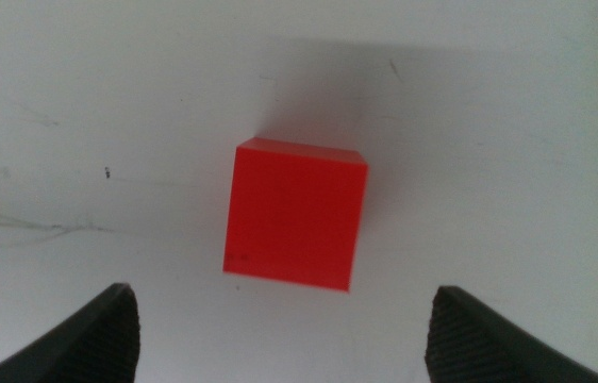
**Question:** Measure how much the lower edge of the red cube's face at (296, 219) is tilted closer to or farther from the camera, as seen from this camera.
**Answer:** farther from the camera by 12 degrees

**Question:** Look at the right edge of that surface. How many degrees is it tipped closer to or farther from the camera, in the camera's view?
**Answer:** closer to the camera by 2 degrees

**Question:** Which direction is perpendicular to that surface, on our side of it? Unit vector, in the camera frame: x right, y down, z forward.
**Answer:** [-0.02, 0.15, -0.99]

